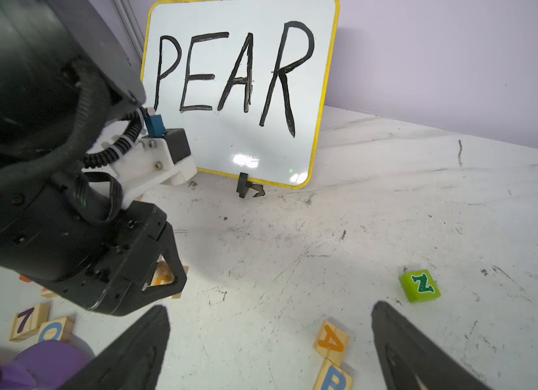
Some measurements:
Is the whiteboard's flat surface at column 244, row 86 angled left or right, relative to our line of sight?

left

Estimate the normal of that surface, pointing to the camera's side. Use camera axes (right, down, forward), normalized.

[-0.27, 0.02, -0.96]

